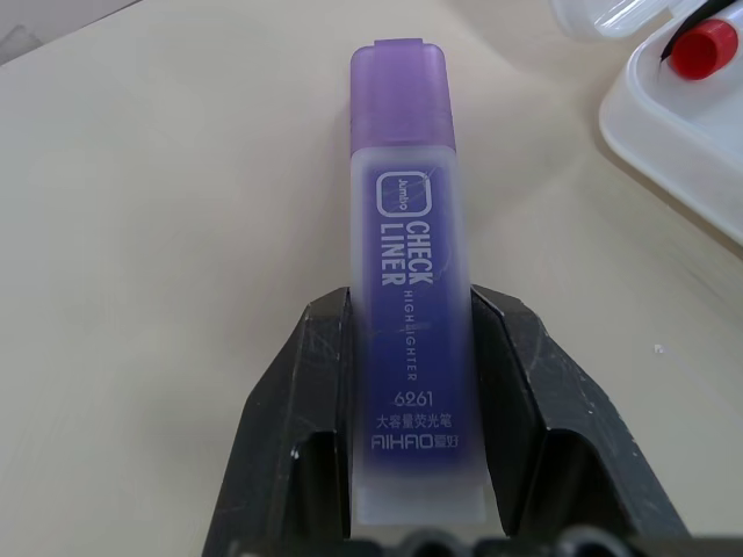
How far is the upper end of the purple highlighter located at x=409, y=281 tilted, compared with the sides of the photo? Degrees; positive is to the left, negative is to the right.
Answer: 2
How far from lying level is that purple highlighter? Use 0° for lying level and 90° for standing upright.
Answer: 1°
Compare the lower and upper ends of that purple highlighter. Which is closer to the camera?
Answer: lower
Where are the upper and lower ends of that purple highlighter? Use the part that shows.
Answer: x=400, y=39 and x=418, y=524
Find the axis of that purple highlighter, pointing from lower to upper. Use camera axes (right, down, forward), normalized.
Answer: x=0.00, y=-0.93, z=0.36
